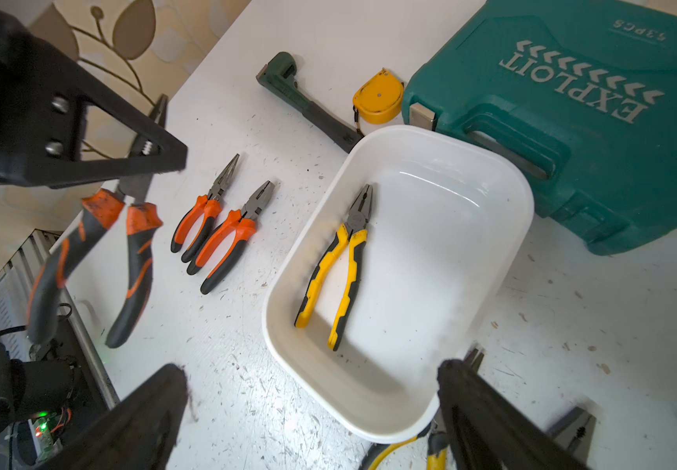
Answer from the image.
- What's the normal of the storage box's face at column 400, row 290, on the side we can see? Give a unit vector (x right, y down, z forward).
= [-0.19, -0.30, -0.94]
